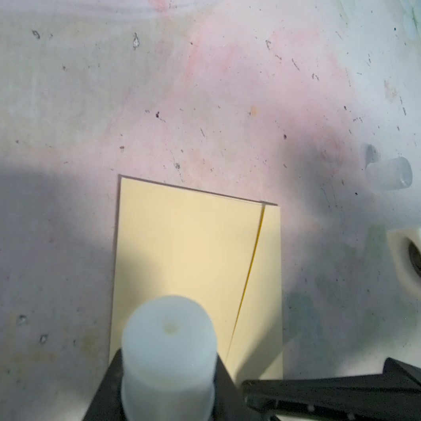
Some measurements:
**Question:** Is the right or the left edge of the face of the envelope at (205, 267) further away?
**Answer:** Right

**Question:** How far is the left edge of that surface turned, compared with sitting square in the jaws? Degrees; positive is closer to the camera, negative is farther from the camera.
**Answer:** 28

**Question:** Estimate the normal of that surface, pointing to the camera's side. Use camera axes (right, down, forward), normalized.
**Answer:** (0.63, -0.11, -0.77)

